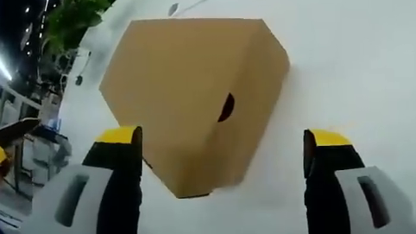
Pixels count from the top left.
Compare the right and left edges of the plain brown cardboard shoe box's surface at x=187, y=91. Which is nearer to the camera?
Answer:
right
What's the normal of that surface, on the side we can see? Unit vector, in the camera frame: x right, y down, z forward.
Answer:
x=-0.60, y=-0.23, z=-0.76
